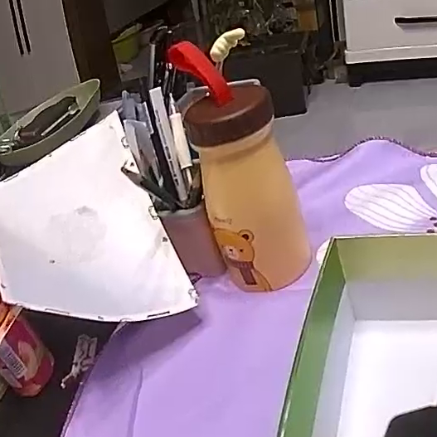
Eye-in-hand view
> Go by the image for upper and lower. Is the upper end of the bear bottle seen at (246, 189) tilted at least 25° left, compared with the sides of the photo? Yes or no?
No.
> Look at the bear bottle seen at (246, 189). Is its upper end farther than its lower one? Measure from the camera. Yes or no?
No.
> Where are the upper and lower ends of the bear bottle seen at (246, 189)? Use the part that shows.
(223, 87) and (275, 289)
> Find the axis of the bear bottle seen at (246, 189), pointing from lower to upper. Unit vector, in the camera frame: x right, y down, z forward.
[-0.29, -0.84, -0.45]
